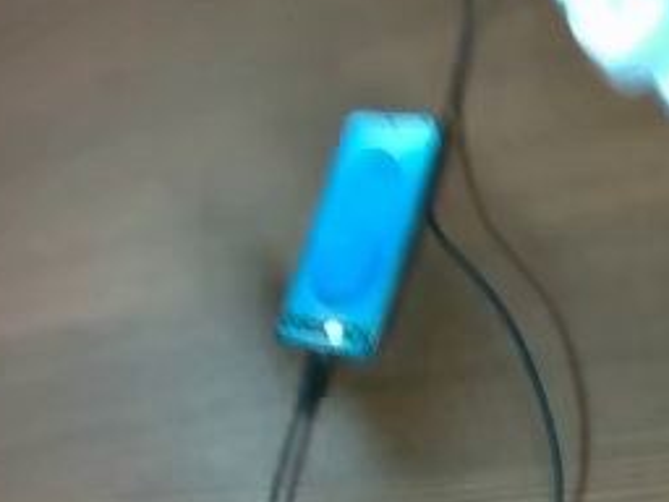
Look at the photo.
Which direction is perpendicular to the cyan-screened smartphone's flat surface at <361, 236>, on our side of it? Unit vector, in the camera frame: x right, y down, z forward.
(-0.59, -0.34, -0.73)
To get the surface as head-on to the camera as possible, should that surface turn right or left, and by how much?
Turn it 37 deg right.
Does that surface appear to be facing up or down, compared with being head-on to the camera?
Up.
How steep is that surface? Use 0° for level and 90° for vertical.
1 deg.
